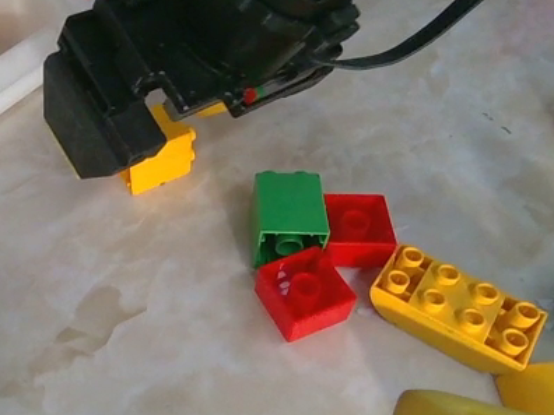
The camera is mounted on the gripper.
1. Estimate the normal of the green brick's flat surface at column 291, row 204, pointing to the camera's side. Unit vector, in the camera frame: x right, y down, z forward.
[0.11, -0.65, -0.75]
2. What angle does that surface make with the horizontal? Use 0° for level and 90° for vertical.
1 degree
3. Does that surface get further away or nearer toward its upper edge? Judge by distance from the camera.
further away
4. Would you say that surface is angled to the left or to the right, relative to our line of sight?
right
